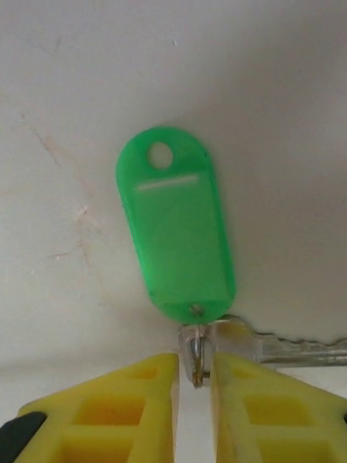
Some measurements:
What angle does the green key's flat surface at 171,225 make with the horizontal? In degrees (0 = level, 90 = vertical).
3 degrees
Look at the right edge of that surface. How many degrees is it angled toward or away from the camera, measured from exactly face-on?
12 degrees toward
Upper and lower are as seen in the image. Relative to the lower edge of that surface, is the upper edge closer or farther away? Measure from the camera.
Closer
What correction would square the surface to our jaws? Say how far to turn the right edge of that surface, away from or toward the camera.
Turn it 8 degrees away from the camera
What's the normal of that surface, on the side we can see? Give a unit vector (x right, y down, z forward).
x=-0.19, y=0.35, z=-0.92
